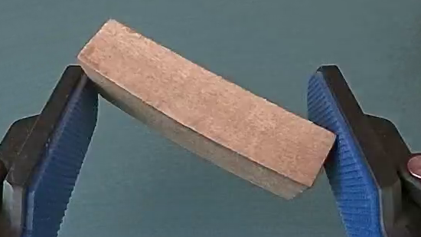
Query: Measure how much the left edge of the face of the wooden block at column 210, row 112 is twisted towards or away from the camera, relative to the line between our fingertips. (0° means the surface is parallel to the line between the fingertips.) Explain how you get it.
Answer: Normal (right, down, forward): [-0.01, -0.27, -0.96]
Line between the fingertips: [1.00, 0.00, 0.02]
Result: away by 2 degrees
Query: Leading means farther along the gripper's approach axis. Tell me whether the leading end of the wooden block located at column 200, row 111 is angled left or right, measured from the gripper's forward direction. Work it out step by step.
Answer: Ends: left column 87, row 40; right column 317, row 175
Axis, right to left (right, down, forward): [-0.85, -0.50, 0.14]
Fingers: [-0.02, -0.58, 0.82]
Result: left
